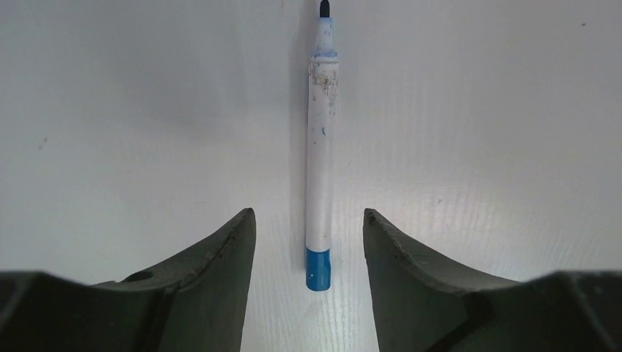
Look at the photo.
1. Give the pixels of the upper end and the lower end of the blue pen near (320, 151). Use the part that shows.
(325, 0) and (315, 291)
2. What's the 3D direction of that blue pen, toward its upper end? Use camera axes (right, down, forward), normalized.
[0.02, -0.91, -0.41]
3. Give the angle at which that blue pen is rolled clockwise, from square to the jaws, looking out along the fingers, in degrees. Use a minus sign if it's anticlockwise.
2
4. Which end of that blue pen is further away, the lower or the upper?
Lower
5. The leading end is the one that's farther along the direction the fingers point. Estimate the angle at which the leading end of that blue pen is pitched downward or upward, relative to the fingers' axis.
Up by 64 degrees
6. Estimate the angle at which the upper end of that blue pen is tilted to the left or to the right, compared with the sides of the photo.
Right by 2 degrees
